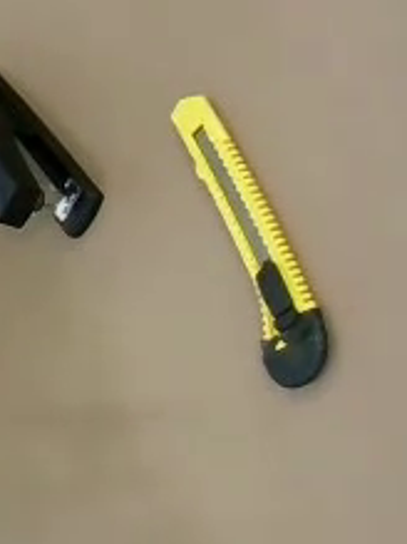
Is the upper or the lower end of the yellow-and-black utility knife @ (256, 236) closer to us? Lower
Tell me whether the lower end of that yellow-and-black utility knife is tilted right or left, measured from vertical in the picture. Right
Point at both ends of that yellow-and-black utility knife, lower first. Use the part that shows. (315, 379) and (186, 98)
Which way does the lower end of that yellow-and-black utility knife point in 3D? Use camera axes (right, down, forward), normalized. [0.40, 0.87, -0.27]
